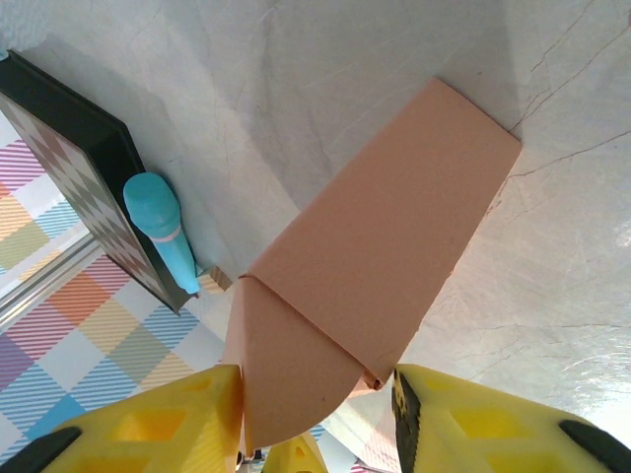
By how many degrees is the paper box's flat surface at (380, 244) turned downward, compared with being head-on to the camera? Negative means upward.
-23

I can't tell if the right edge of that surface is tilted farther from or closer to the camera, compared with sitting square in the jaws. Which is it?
Farther from the camera.

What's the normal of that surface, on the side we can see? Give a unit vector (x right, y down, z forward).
x=0.24, y=-0.39, z=-0.89

